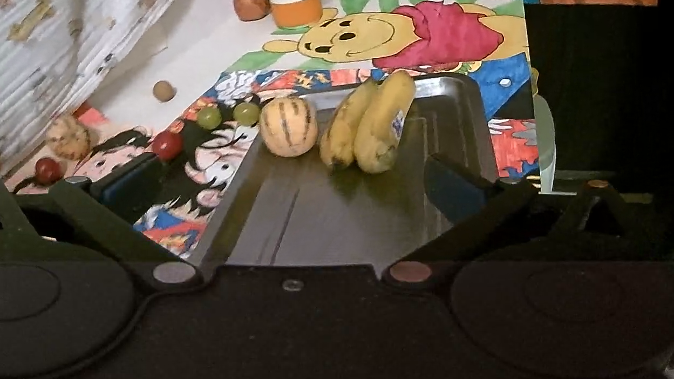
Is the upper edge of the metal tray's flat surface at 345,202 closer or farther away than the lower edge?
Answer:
Farther away
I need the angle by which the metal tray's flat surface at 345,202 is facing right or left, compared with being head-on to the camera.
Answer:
13° left
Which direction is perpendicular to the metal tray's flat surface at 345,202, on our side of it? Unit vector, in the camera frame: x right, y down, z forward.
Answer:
x=-0.19, y=-0.68, z=-0.71
